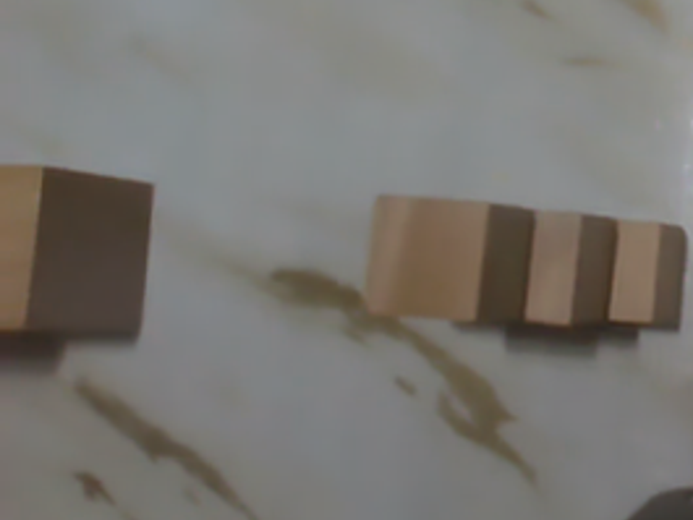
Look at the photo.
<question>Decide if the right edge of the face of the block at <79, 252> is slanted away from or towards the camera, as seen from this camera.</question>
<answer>away</answer>
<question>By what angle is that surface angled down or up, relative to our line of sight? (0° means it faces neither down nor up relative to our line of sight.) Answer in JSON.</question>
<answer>{"direction": "down", "degrees": 5}</answer>
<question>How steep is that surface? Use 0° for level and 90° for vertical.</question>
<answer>89°</answer>
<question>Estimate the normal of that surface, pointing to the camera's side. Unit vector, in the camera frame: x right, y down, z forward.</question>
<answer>x=0.88, y=0.05, z=-0.47</answer>
